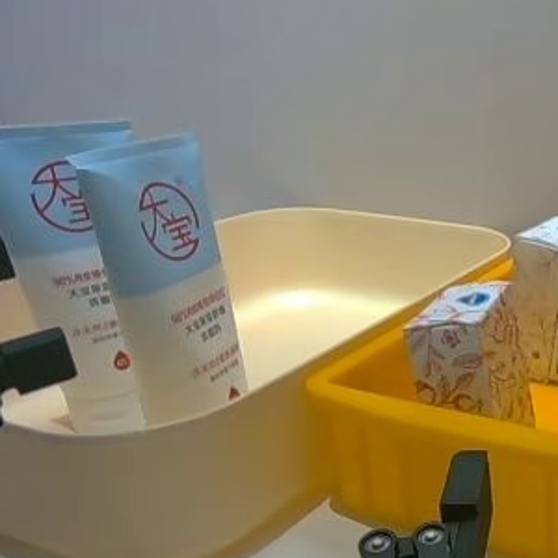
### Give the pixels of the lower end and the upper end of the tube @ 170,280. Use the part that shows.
204,412 and 134,140

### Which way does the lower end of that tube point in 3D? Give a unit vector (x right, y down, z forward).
[0.18, 0.97, 0.14]

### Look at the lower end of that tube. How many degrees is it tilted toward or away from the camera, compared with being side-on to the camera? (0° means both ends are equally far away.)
away by 7 deg

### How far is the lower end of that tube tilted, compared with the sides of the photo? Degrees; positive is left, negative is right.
-14

